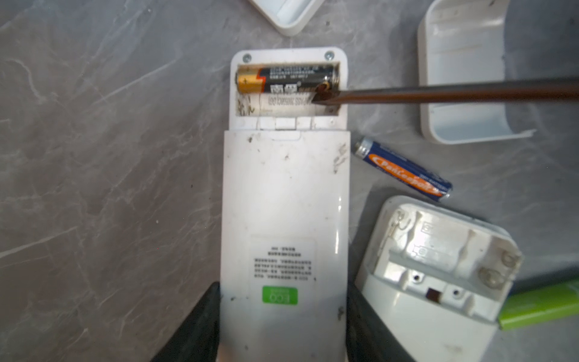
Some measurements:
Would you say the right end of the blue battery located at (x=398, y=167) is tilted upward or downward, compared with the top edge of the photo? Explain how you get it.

Ends: right (x=448, y=195); left (x=356, y=143)
Result: down

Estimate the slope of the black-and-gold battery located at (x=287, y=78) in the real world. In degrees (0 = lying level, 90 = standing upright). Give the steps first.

Ends: right (x=339, y=78); left (x=236, y=79)
Axis, left to right (right, down, forward): x=0.99, y=0.05, z=-0.10
Up: x=-0.15, y=0.10, z=-0.98
Result: 3 deg

